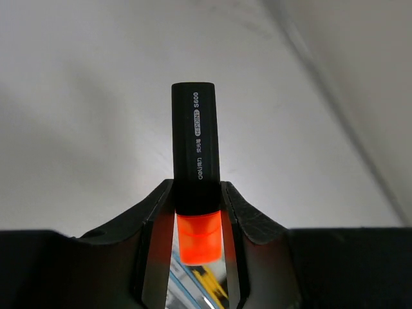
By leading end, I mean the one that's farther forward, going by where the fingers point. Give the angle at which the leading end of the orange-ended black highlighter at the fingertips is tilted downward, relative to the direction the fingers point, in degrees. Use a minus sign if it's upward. -47
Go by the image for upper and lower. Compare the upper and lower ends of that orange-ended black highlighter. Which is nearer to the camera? upper
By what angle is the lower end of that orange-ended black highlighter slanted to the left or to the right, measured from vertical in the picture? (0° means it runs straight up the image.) 4° right
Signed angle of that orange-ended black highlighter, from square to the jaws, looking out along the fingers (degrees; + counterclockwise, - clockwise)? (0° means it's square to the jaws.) 4
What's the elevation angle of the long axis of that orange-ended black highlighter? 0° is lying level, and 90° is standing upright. 2°
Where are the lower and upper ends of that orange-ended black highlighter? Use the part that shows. (202, 264) and (190, 82)
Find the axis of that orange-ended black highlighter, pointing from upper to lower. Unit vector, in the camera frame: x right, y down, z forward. [0.06, 0.99, 0.12]
